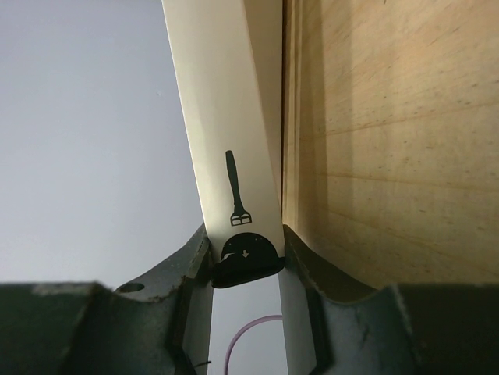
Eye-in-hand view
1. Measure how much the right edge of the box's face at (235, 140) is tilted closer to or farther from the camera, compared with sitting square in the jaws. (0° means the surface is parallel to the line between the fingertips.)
Farther by 4°
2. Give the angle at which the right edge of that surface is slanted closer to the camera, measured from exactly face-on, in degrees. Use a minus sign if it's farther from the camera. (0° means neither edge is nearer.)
-1
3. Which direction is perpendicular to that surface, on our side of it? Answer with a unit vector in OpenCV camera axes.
x=0.06, y=0.00, z=-1.00
